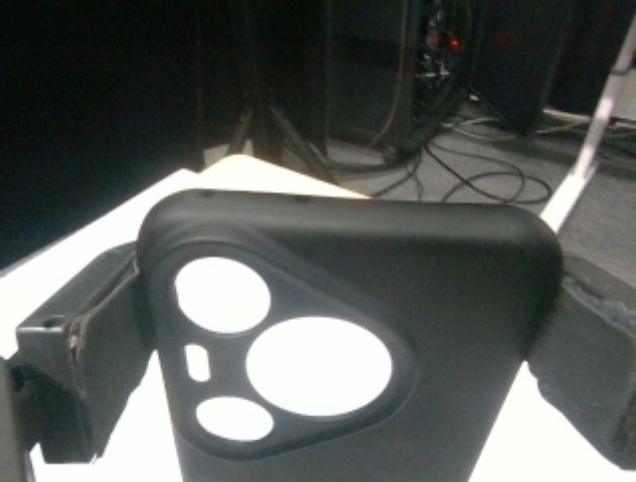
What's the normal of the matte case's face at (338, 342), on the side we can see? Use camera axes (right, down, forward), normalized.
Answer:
[-0.01, 0.42, -0.91]
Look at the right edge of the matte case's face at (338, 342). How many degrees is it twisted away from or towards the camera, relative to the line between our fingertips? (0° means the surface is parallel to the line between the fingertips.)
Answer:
4 degrees towards the camera
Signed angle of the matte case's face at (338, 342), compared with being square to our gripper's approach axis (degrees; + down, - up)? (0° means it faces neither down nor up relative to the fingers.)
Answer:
7
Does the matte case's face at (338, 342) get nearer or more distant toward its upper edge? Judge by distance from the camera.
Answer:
nearer
